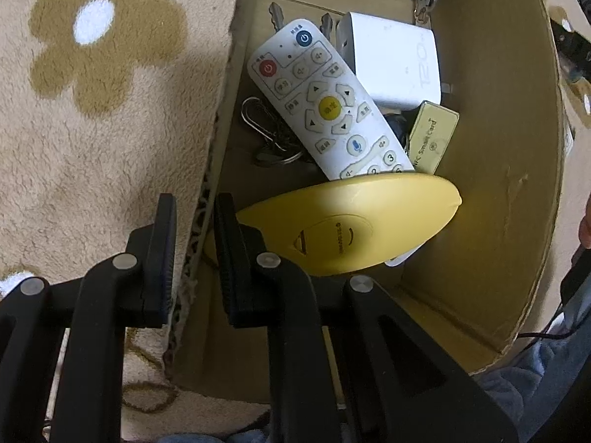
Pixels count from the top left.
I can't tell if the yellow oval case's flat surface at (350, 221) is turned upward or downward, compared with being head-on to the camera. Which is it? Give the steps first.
Normal (right, down, forward): x=0.08, y=0.34, z=-0.94
Result: downward
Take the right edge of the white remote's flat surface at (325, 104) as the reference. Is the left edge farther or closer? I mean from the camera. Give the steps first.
Normal (right, down, forward): x=0.09, y=0.31, z=-0.95
Result: closer
